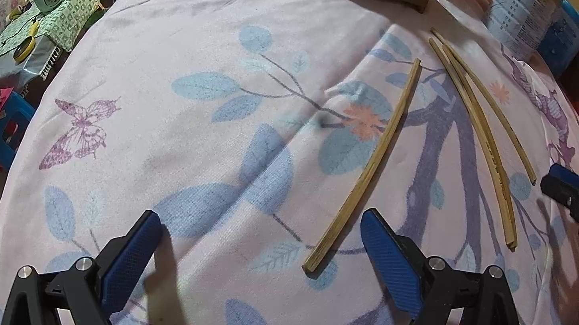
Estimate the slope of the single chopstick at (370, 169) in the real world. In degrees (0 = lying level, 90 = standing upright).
1 degree.
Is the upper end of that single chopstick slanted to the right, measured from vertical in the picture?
Yes.
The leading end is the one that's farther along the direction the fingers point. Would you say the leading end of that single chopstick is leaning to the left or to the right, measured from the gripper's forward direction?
To the right.
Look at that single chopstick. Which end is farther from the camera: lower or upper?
The upper end.
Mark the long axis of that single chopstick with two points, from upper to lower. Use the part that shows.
(420, 59) and (305, 271)
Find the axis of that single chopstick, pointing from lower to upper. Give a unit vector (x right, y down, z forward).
[0.58, -0.70, 0.43]
